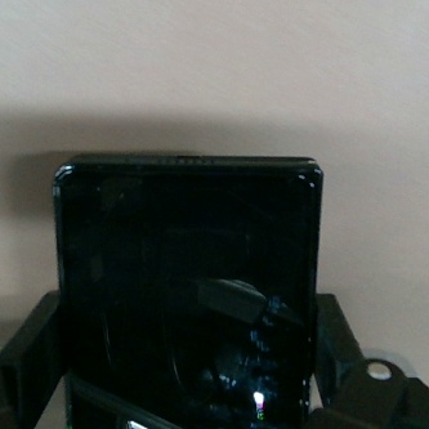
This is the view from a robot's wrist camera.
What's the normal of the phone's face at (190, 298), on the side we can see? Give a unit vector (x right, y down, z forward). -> x=-0.02, y=0.36, z=-0.93
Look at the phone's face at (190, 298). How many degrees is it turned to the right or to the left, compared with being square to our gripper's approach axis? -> 0°
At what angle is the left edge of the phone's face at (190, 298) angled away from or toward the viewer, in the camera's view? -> 4° away from the viewer
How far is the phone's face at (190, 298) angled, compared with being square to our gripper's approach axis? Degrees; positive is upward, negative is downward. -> -6
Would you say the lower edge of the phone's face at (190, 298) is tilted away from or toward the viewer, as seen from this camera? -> away from the viewer
